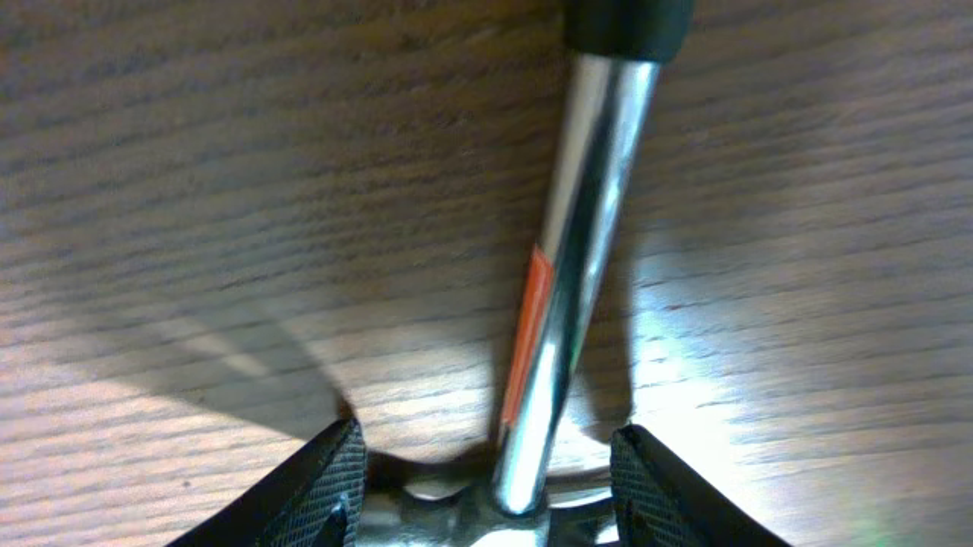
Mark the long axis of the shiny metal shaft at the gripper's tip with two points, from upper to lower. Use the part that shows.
[621, 58] and [516, 515]
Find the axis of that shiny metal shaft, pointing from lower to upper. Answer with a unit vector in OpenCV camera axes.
[0.11, -0.86, -0.50]
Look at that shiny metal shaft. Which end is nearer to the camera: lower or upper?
upper
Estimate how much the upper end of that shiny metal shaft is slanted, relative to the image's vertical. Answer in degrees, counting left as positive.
-13
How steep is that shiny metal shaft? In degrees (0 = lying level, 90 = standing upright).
3 degrees
